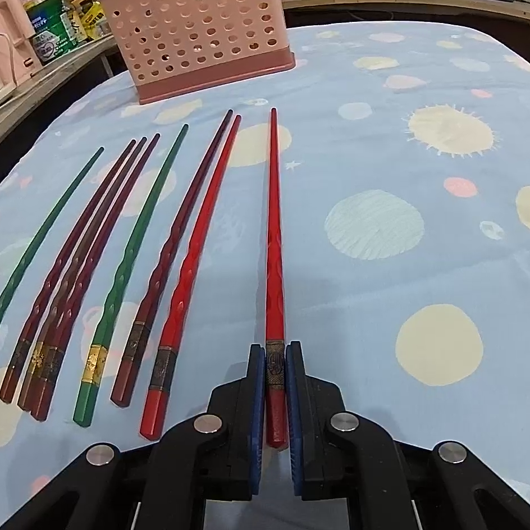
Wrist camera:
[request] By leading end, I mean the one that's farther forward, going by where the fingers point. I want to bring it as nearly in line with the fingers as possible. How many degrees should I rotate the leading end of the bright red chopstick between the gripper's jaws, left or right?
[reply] turn it 1° right
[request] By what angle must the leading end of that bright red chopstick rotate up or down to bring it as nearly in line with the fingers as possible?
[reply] turn it 34° down
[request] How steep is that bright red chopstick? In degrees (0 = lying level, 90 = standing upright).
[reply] 3°
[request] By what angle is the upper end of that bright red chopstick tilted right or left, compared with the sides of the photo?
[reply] 0°
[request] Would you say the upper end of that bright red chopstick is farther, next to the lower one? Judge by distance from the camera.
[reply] yep
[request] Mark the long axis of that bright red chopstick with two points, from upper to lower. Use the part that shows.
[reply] (273, 108) and (276, 450)
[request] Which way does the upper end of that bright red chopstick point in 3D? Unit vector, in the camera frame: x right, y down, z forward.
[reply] x=0.01, y=-0.74, z=0.67
